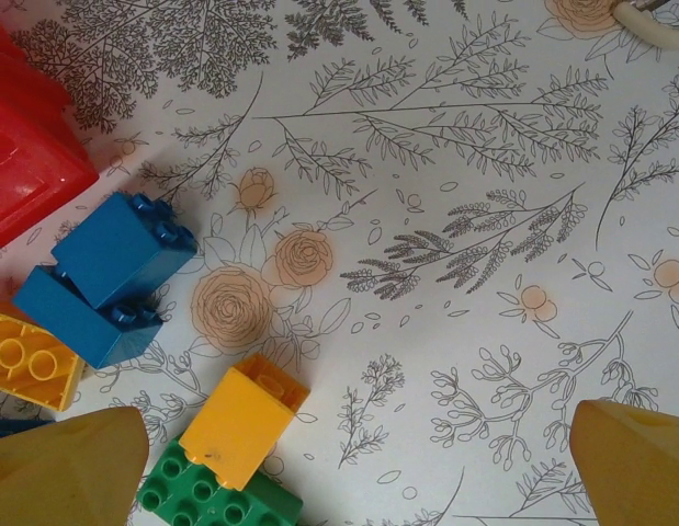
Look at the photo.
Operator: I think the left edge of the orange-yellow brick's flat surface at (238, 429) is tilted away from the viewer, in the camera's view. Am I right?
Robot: yes
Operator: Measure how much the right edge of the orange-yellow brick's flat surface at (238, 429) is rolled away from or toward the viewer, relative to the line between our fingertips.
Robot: toward the viewer by 6 degrees
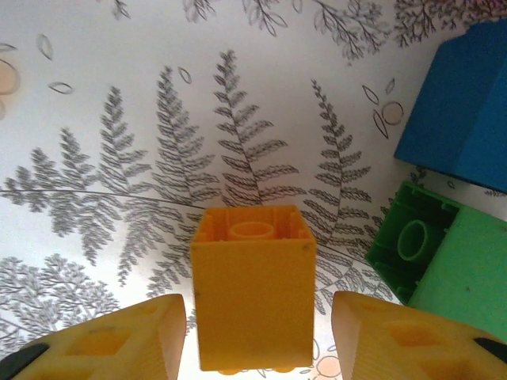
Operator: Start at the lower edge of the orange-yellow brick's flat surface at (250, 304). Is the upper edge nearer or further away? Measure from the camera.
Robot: nearer
